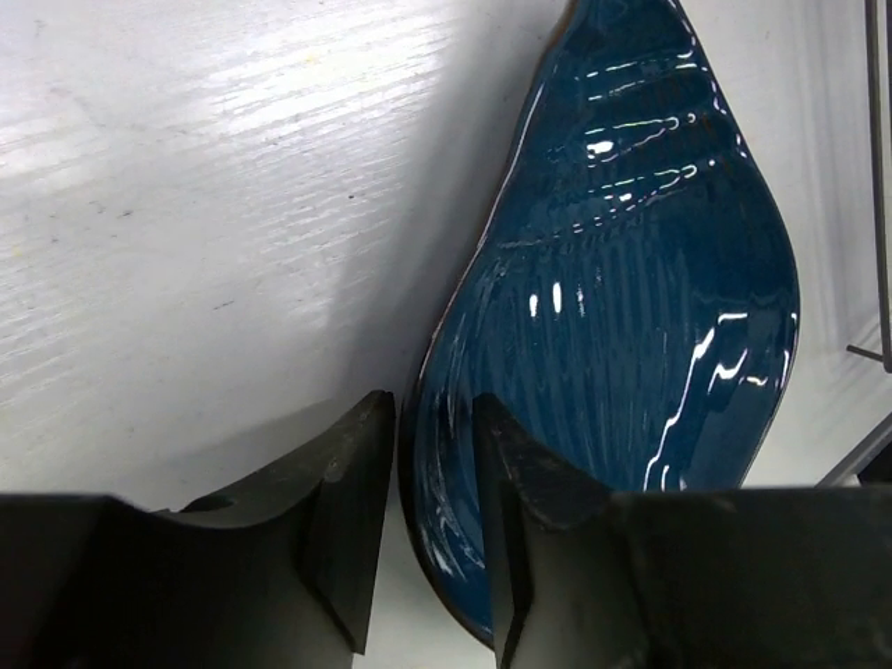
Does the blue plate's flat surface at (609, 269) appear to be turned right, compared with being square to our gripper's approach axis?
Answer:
yep
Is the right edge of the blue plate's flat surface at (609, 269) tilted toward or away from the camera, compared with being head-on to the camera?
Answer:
away
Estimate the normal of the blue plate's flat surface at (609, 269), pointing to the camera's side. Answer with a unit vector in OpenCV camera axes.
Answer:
(0.40, 0.19, -0.90)
